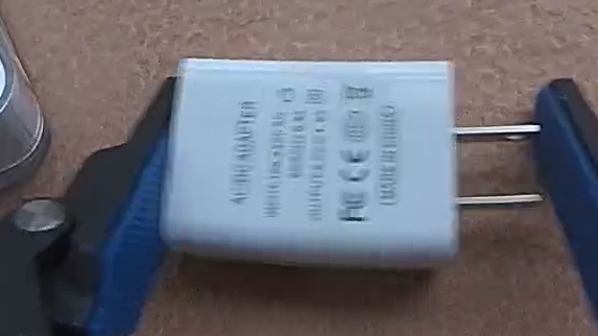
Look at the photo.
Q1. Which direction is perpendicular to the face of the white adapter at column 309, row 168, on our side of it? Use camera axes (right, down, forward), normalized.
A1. x=-0.14, y=-0.23, z=-0.96

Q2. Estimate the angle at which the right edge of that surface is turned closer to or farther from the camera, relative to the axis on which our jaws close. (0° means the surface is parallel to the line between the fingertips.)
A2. 3 degrees closer to the camera

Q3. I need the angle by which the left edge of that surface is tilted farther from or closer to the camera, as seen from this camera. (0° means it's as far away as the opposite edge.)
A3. 7 degrees farther from the camera

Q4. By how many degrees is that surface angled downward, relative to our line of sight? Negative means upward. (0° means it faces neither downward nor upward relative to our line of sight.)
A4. -13

